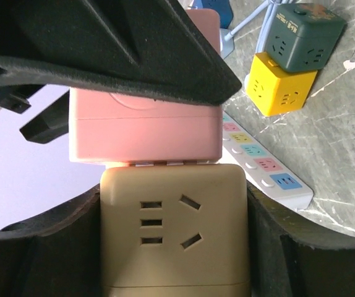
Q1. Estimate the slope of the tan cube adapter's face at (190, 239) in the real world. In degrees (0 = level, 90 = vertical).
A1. 70°.

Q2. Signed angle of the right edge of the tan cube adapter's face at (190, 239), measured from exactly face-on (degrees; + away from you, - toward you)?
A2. -1

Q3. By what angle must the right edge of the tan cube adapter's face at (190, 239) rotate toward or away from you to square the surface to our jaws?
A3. 0°.

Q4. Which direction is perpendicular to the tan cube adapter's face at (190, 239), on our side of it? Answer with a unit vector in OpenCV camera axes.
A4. x=-0.06, y=-0.10, z=-0.99

